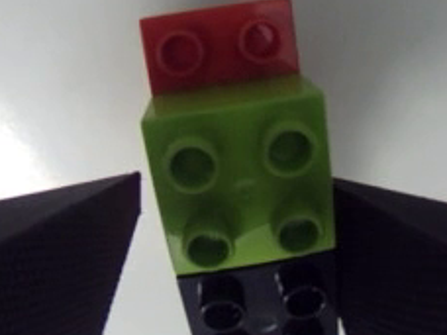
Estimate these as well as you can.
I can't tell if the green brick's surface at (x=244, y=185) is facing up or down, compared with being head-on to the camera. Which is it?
down
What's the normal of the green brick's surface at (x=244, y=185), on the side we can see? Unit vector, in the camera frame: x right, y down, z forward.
x=0.04, y=0.36, z=-0.93
